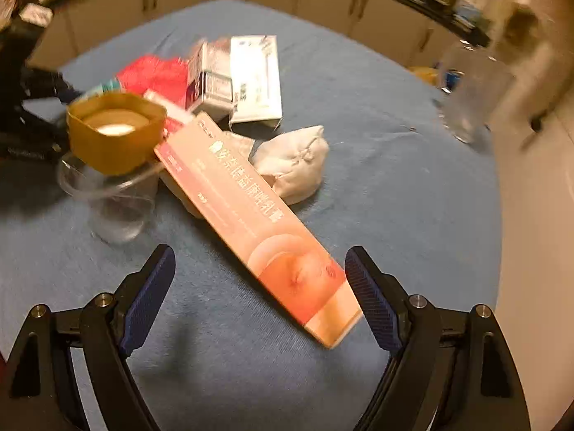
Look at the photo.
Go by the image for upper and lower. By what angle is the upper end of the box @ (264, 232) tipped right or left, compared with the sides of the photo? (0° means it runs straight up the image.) Left by 39°
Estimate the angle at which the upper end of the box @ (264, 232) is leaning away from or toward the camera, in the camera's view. Toward the camera by 4°
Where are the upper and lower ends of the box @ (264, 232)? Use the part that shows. (181, 126) and (350, 333)
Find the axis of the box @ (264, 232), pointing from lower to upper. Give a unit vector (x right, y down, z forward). [-0.63, -0.77, -0.06]
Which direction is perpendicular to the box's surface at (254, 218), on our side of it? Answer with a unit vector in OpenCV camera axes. [0.27, -0.14, -0.95]
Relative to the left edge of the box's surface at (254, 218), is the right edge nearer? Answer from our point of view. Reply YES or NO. NO
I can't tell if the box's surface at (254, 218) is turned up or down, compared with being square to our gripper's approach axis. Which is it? Up
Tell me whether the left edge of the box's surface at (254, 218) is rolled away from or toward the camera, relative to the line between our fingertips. Toward the camera
